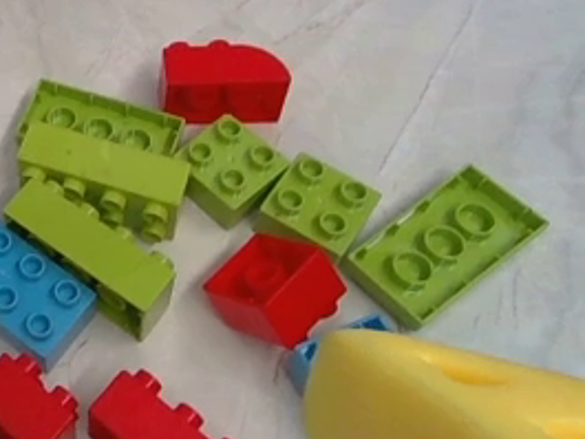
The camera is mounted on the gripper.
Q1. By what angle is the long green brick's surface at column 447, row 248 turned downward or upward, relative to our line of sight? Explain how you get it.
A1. Normal (right, down, forward): [0.13, -0.48, -0.87]
Result: upward by 29°

